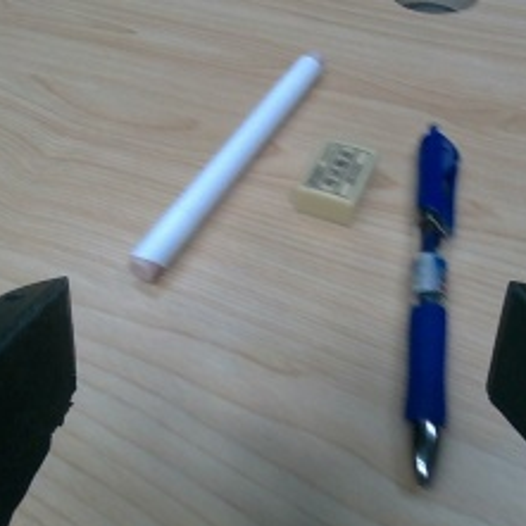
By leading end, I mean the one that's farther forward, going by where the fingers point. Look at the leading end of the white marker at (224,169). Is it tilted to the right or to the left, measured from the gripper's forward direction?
right
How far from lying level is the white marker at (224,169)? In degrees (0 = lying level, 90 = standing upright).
0°
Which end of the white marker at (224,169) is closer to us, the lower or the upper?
lower
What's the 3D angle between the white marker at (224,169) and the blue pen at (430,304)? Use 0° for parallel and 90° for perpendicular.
15°
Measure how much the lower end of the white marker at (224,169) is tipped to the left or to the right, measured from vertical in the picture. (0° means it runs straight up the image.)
left by 40°
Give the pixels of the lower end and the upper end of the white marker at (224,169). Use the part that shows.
(136,275) and (319,55)
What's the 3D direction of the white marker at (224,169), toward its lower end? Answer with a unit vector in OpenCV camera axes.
x=-0.46, y=0.69, z=-0.56
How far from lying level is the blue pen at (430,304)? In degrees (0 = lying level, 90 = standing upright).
0°
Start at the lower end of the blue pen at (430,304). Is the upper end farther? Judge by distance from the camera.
yes
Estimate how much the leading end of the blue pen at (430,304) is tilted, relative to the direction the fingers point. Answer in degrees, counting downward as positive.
-37
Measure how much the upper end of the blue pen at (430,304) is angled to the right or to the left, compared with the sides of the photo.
right by 3°
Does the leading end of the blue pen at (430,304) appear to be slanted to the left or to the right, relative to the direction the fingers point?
right
